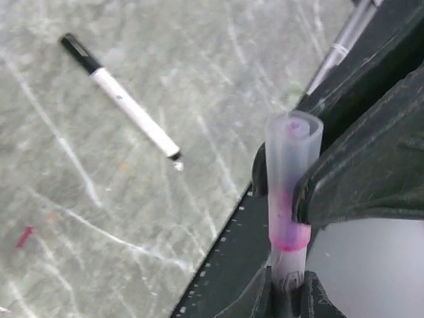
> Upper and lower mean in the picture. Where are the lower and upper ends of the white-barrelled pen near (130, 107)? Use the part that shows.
(185, 166) and (63, 35)
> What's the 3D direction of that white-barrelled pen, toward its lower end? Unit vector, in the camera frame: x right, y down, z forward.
[0.63, 0.73, 0.28]
